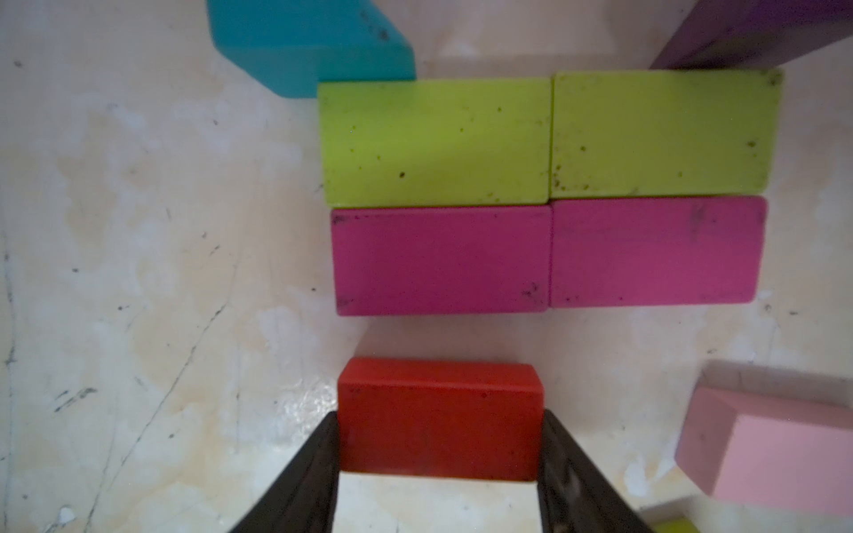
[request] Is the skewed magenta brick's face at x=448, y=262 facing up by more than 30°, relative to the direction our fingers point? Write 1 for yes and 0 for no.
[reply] 0
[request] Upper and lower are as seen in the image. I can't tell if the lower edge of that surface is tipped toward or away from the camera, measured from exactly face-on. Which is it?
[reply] Away from the camera.
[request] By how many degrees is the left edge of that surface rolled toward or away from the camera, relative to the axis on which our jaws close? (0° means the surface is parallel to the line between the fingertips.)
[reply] Toward the camera by 2°.
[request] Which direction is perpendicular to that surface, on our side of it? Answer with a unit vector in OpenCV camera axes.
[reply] [0.01, 0.16, -0.99]
